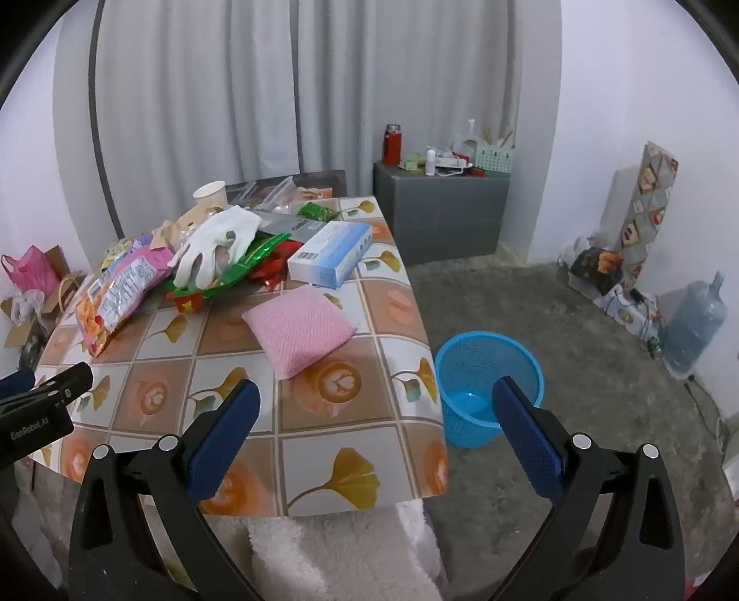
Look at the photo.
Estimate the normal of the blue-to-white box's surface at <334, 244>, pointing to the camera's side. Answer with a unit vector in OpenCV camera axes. x=-0.02, y=-0.77, z=-0.63
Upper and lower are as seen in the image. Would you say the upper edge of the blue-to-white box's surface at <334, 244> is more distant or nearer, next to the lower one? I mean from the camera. More distant
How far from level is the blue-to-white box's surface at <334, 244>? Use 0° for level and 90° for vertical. 0°
